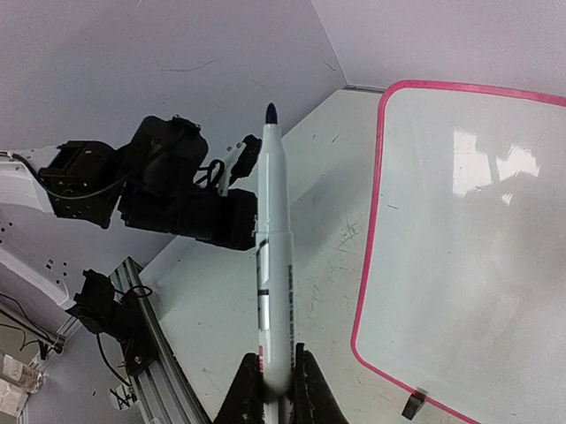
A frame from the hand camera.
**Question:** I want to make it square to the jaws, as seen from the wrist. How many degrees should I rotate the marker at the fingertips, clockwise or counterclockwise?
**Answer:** Turn it 1° clockwise

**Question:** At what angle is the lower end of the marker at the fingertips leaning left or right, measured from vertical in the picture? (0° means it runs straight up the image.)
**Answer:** 1° right

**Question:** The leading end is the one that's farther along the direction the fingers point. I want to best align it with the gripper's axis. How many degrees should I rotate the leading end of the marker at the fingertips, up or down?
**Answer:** Turn it 56° down

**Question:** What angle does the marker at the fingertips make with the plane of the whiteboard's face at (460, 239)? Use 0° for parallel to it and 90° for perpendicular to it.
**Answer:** 16°

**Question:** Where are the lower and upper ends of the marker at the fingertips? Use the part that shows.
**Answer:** (278, 423) and (272, 103)

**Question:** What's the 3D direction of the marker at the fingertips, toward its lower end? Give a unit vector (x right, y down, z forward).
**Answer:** x=0.02, y=0.99, z=-0.12

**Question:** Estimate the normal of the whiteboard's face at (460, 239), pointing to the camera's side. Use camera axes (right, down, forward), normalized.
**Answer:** x=-0.74, y=0.22, z=-0.64

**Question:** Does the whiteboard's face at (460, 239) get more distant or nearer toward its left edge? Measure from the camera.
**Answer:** More distant

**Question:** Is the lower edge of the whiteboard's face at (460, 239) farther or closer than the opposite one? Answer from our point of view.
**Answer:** Farther

